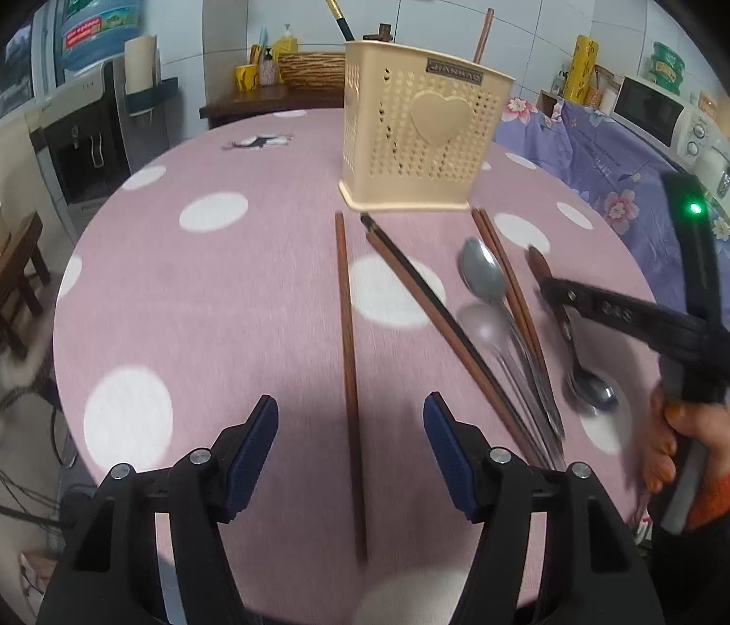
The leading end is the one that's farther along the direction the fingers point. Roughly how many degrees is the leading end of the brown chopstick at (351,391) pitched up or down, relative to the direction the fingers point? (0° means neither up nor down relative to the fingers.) Up by 38°
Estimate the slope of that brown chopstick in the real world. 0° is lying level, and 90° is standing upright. 0°
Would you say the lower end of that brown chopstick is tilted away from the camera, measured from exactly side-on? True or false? False
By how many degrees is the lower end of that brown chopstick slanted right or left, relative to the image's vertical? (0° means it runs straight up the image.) Right by 4°
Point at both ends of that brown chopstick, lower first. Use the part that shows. (363,565) and (339,213)
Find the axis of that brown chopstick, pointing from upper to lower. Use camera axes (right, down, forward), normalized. x=0.09, y=0.78, z=-0.62
